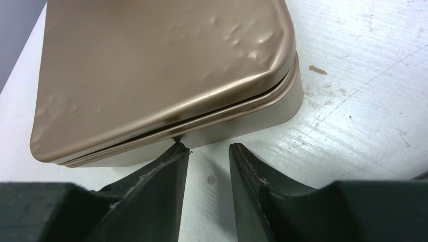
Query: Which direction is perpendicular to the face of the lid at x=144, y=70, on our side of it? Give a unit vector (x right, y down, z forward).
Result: (-0.42, -0.20, -0.88)
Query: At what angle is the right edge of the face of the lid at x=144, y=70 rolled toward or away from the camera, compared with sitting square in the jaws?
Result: 26 deg toward the camera.
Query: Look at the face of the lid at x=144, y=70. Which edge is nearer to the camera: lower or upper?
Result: The lower edge.
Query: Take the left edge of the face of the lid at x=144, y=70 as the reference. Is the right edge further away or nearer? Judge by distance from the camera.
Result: Nearer.
